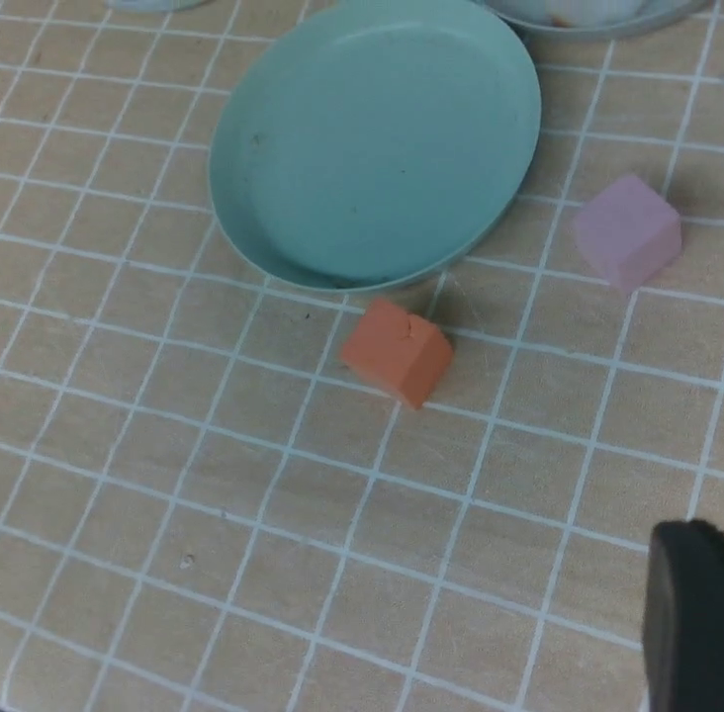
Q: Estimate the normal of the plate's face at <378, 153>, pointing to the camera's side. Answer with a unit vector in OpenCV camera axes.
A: x=-0.35, y=-0.36, z=-0.87
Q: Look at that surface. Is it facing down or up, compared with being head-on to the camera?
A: up
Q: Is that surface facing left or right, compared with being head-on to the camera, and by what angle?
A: left by 23 deg
